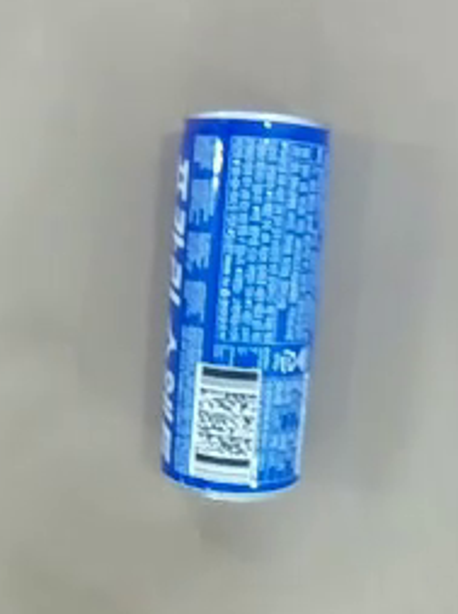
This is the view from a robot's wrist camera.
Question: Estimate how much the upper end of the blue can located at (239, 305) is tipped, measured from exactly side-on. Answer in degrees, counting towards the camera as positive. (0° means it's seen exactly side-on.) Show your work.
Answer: Ends: upper (250, 112); lower (230, 497)
Axis, lower to upper (right, down, forward): x=0.05, y=-0.99, z=-0.11
Result: 6

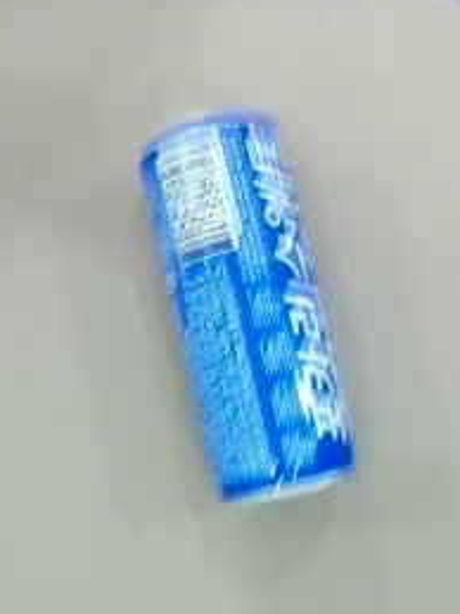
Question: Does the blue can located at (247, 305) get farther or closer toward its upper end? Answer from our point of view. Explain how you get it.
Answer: Ends: upper (196, 116); lower (295, 494)
Axis, lower to upper (right, down, forward): x=-0.25, y=-0.96, z=0.16
Result: Farther.

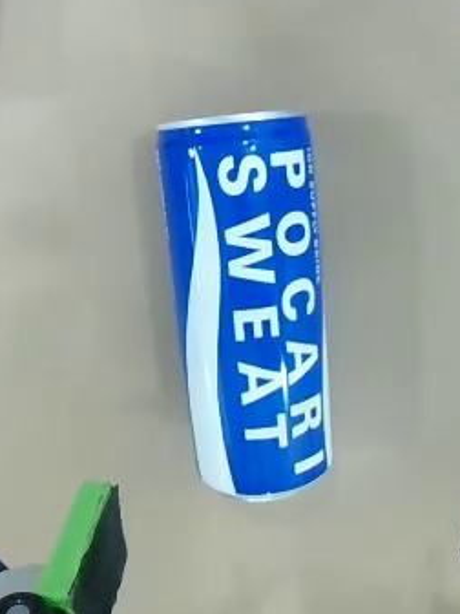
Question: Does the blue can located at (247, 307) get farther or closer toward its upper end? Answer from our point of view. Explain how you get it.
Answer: Ends: upper (224, 116); lower (269, 498)
Axis, lower to upper (right, down, forward): x=-0.12, y=-0.96, z=-0.26
Result: Closer.

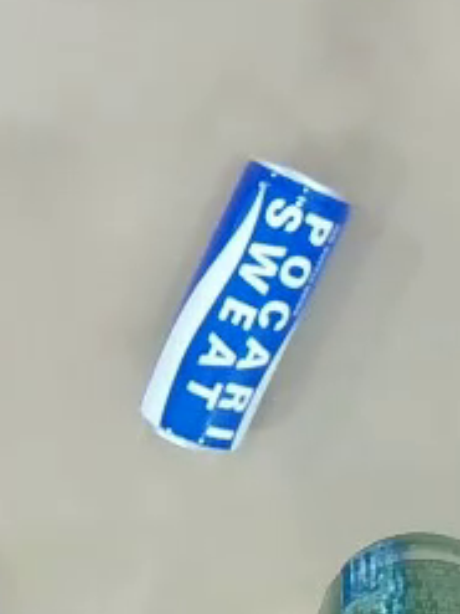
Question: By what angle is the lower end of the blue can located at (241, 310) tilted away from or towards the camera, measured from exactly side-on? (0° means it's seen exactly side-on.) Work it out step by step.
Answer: Ends: lower (182, 445); upper (304, 176)
Axis, upper to lower (right, down, forward): x=-0.39, y=0.90, z=0.18
Result: Away from the camera by 11°.

